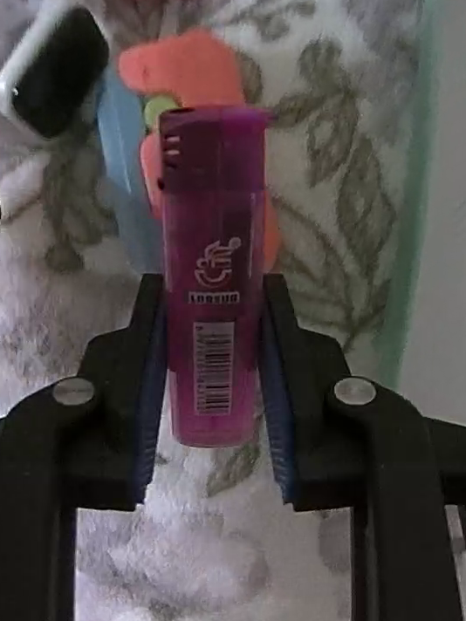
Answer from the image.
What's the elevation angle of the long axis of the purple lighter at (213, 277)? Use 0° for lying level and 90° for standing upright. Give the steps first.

Ends: lower (210, 446); upper (214, 106)
Axis, upper to lower (right, down, forward): [-0.03, 0.84, 0.54]
Up: [-0.05, 0.09, -0.99]
Result: 27°

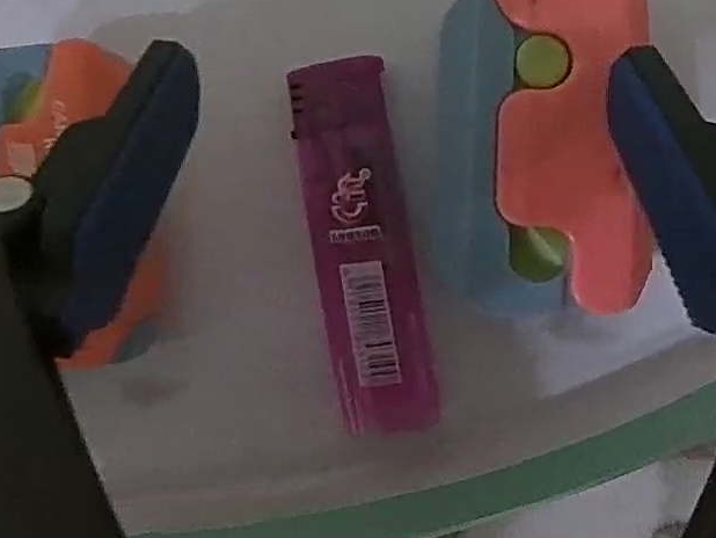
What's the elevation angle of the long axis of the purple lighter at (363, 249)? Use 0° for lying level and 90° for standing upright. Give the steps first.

Ends: upper (335, 59); lower (396, 435)
Axis, lower to upper (right, down, forward): [-0.14, -0.99, -0.07]
Up: [-0.11, 0.10, -0.99]
Result: 1°

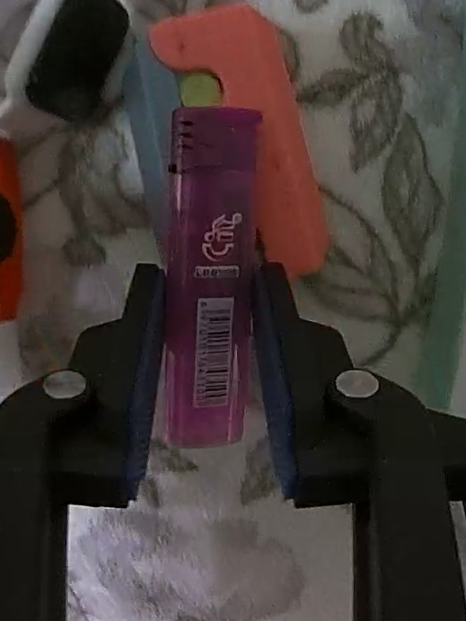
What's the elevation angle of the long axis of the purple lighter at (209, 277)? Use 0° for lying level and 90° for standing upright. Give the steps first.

Ends: lower (204, 447); upper (214, 106)
Axis, upper to lower (right, down, forward): [-0.03, 0.96, 0.27]
Up: [-0.05, 0.12, -0.99]
Result: 8°

